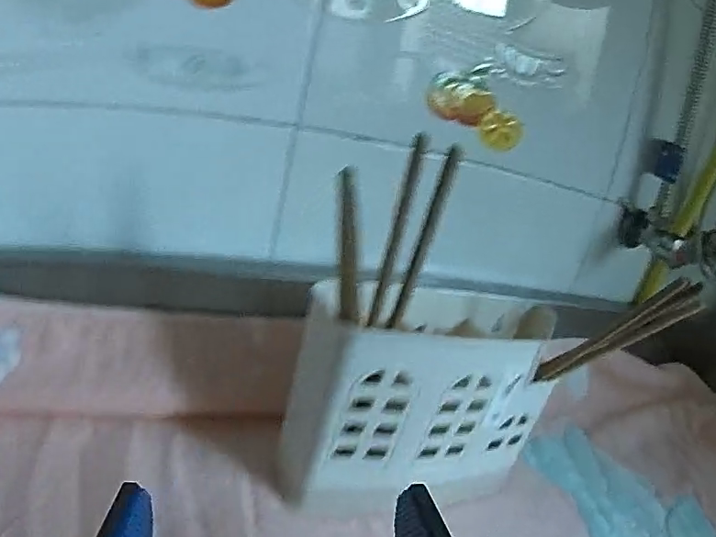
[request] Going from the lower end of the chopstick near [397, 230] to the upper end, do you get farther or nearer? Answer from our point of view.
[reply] Nearer.
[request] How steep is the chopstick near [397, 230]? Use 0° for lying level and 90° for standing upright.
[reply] 86 degrees.
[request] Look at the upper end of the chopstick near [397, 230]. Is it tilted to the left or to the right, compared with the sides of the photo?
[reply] To the right.
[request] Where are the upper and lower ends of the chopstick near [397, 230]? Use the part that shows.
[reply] [421, 133] and [371, 327]
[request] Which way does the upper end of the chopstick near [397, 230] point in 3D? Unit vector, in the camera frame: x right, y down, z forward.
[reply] x=0.22, y=-0.89, z=-0.39
